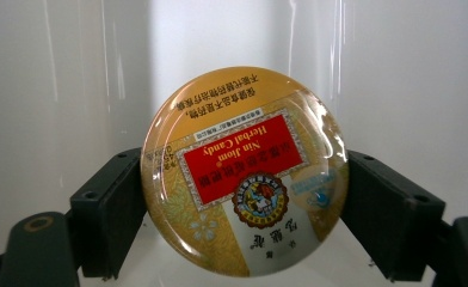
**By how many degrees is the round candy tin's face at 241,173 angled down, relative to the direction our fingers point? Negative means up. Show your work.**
Normal (right, down, forward): x=0.12, y=-0.04, z=-0.99
Fingers: x=-0.08, y=-0.31, z=0.95
Result: -20

